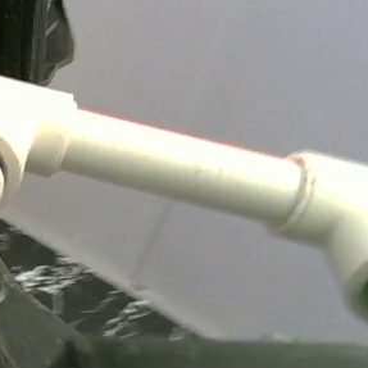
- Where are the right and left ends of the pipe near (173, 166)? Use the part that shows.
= (297, 198) and (64, 138)
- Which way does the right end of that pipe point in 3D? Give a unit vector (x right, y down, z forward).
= x=0.93, y=0.26, z=0.27
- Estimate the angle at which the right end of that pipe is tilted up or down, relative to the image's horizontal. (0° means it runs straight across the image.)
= Down by 15 degrees.
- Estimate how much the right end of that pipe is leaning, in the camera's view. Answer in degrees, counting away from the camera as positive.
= 15
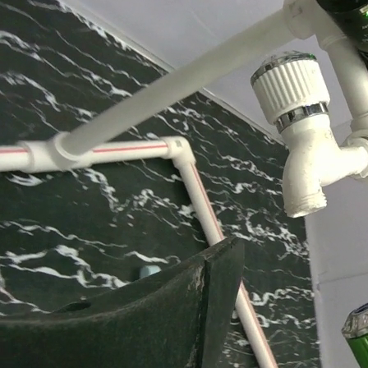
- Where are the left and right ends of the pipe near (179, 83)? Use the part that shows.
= (54, 154) and (289, 22)
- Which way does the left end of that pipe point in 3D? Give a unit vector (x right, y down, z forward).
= x=-0.66, y=0.31, z=0.68
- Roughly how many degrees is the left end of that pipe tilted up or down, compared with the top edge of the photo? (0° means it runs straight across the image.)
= Down by 29 degrees.
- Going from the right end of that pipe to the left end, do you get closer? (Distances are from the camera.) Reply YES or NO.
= NO
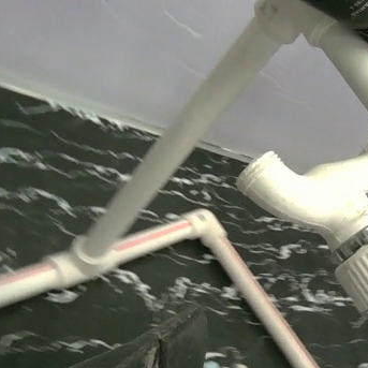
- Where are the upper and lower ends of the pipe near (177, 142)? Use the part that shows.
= (267, 29) and (87, 257)
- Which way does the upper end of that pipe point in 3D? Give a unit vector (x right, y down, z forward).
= x=0.49, y=-0.57, z=-0.66
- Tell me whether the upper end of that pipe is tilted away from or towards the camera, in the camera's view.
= Towards the camera.
